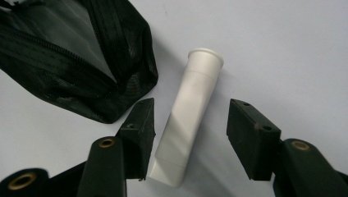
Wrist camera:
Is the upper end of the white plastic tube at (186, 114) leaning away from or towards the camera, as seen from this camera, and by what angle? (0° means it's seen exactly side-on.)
7° away.
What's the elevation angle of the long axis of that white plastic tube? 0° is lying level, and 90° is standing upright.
8°.
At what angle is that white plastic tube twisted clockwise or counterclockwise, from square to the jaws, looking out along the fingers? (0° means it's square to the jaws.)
22° clockwise.
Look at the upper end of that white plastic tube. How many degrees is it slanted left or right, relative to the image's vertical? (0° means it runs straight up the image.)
19° right.
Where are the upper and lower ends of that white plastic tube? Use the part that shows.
(209, 49) and (163, 182)
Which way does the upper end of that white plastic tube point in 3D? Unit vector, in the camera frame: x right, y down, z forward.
x=0.34, y=-0.93, z=0.16
